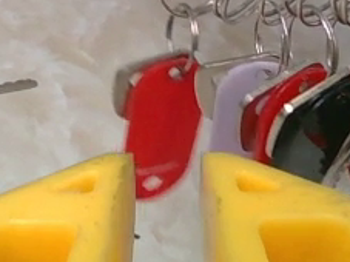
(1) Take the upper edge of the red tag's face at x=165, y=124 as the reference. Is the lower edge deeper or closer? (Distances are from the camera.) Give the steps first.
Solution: Normal (right, down, forward): x=0.33, y=0.61, z=-0.72
Result: deeper
